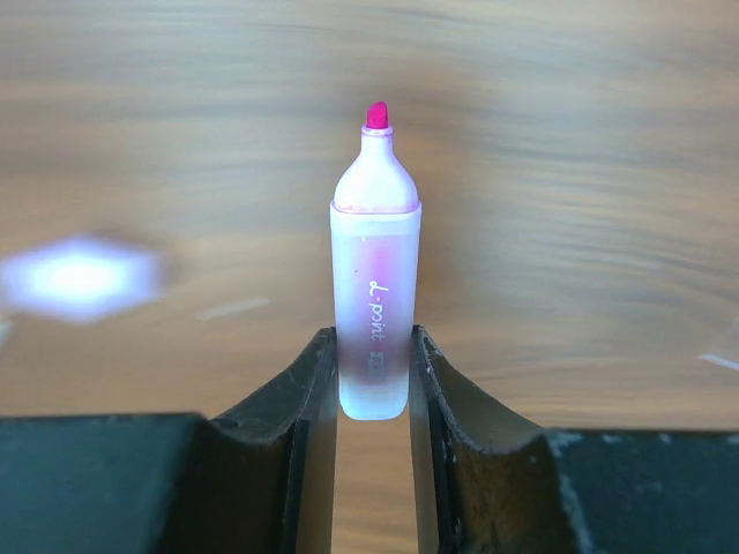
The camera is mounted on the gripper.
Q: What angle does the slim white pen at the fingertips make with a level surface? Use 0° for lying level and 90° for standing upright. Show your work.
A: Ends: upper (379, 103); lower (371, 419)
Axis, lower to upper (right, down, forward): x=0.02, y=-0.87, z=-0.49
Up: x=-0.12, y=0.38, z=-0.92
Result: 7°
